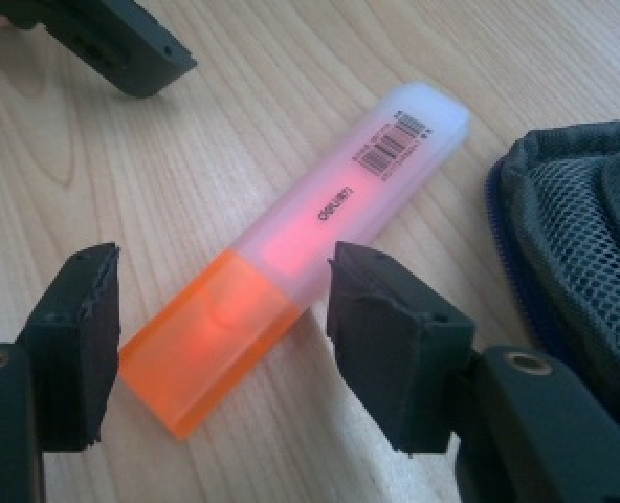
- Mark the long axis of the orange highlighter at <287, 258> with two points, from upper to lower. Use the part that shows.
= <447, 93> and <145, 402>
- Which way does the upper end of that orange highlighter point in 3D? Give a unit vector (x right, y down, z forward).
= [0.61, -0.66, 0.43]
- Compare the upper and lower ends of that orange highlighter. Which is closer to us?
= lower
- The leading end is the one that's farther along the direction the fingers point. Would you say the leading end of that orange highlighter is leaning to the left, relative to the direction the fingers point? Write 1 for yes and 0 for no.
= 0
